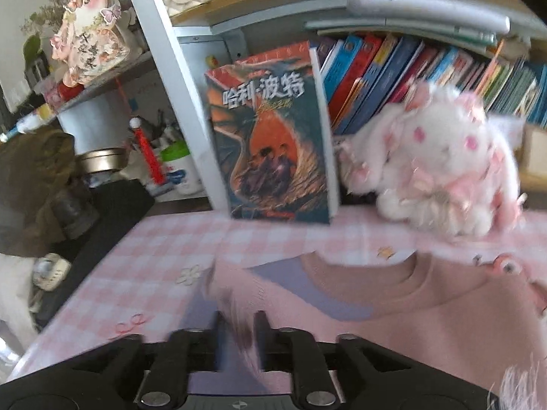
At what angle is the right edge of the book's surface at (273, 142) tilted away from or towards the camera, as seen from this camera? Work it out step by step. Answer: Normal (right, down, forward): [-0.51, 0.29, -0.81]
Result: Towards by 31°
